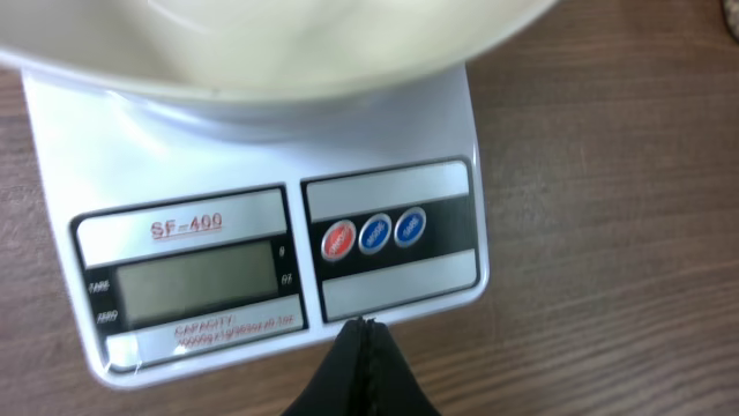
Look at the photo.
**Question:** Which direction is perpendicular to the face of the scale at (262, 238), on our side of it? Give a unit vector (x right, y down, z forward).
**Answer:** [0.26, 0.09, -0.96]

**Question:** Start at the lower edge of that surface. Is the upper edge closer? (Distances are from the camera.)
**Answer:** yes

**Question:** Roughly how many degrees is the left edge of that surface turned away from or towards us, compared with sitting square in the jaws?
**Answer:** towards by 15°

